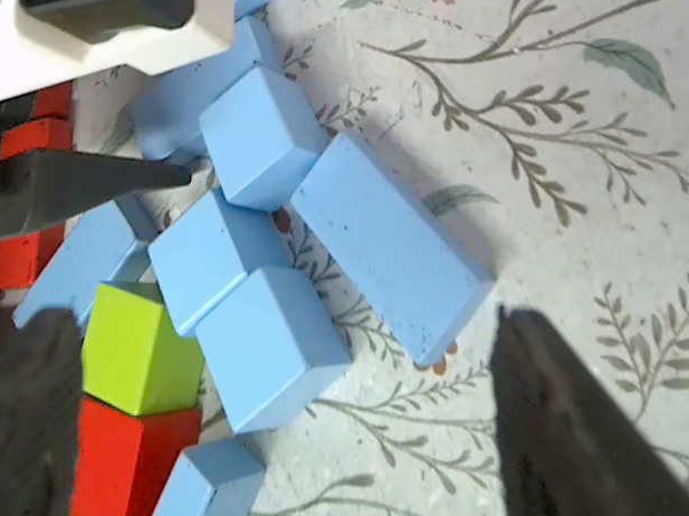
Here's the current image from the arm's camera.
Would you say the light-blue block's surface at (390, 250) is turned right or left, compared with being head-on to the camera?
Left

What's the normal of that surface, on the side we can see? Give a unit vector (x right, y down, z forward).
x=-0.45, y=-0.04, z=-0.89

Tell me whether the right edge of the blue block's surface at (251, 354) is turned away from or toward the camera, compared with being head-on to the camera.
Toward

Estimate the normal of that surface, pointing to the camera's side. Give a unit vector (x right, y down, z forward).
x=-0.45, y=-0.06, z=-0.89

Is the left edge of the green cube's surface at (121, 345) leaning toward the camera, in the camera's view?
No

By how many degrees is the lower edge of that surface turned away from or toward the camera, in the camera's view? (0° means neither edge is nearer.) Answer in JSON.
{"direction": "toward", "degrees": 3}

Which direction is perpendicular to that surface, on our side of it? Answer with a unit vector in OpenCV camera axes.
x=-0.43, y=-0.08, z=-0.90

